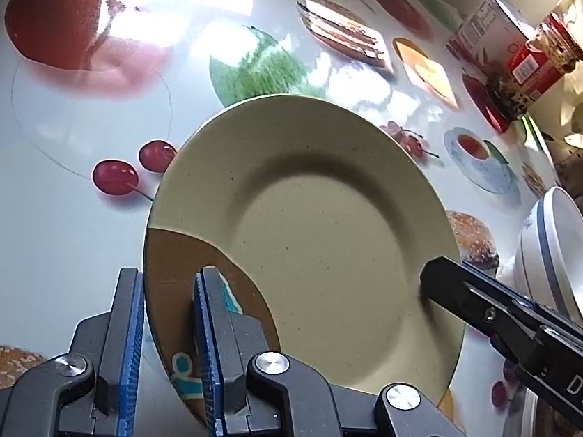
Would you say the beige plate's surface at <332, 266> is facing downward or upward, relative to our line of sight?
Up
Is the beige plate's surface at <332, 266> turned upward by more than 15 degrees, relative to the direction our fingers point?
Yes
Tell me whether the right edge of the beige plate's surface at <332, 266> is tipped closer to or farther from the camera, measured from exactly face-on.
Farther
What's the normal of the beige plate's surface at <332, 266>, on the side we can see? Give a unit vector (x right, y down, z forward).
x=0.52, y=-0.30, z=-0.80
